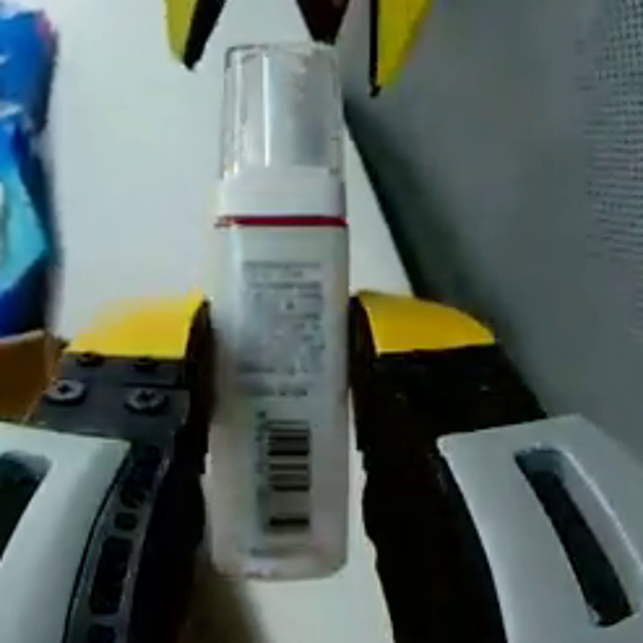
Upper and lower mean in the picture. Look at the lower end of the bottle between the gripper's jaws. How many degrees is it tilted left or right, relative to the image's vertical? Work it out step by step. Ends: lower (275, 579); upper (286, 45)
Result: 1° left
